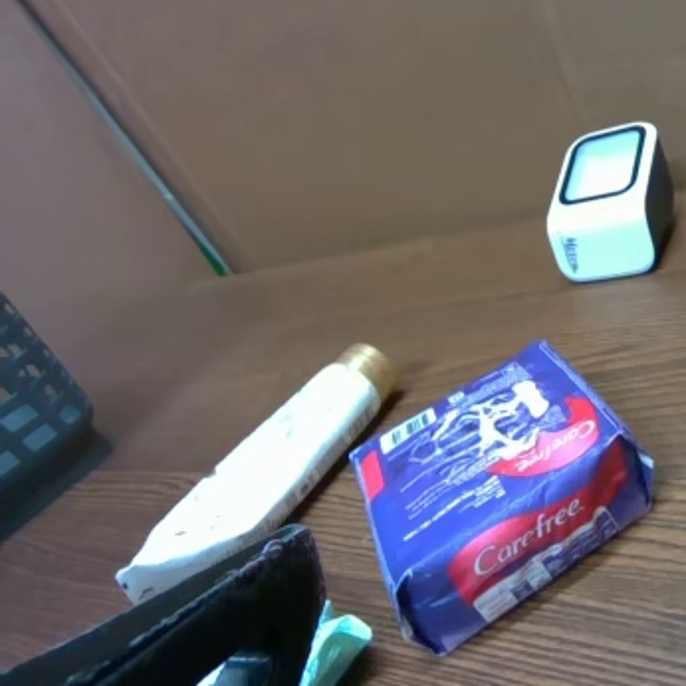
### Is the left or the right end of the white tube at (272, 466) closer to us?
Left

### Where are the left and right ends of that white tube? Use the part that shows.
(129, 600) and (386, 358)

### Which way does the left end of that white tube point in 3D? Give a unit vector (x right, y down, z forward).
[-0.63, 0.58, -0.52]

